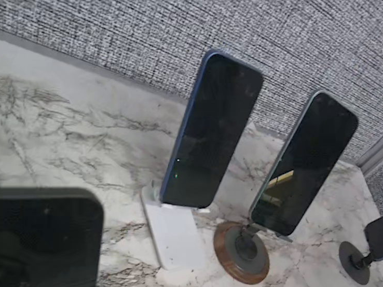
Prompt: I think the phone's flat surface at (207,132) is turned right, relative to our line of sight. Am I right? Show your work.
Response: Normal (right, down, forward): x=0.41, y=0.46, z=-0.79
Result: Yes.

